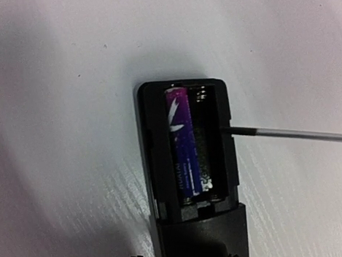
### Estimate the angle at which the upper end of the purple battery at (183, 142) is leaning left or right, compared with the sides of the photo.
Left by 9°

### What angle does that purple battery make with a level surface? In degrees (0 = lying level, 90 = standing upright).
1°

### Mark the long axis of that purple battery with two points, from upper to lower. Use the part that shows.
(174, 87) and (192, 197)

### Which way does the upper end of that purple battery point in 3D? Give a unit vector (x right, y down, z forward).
(-0.16, -0.99, 0.05)

